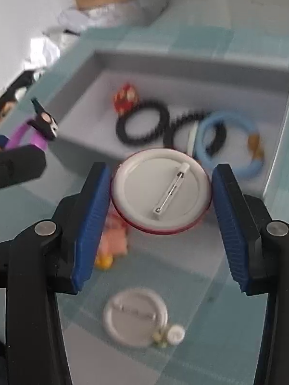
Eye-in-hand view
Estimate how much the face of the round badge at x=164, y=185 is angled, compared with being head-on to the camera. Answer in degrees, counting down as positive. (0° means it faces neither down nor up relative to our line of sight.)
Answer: -28
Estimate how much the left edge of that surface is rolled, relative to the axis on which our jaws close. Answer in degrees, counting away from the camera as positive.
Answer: 0
